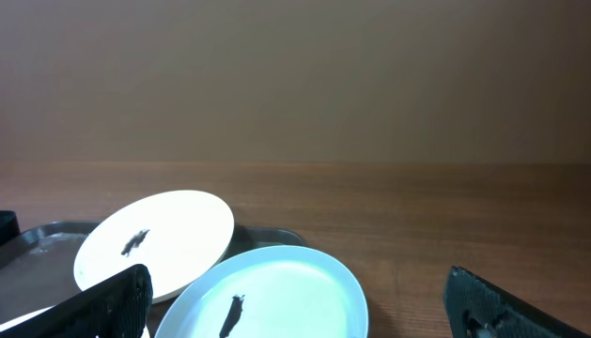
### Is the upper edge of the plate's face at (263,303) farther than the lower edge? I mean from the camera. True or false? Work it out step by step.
Normal (right, down, forward): [-0.12, -0.87, -0.47]
Result: true

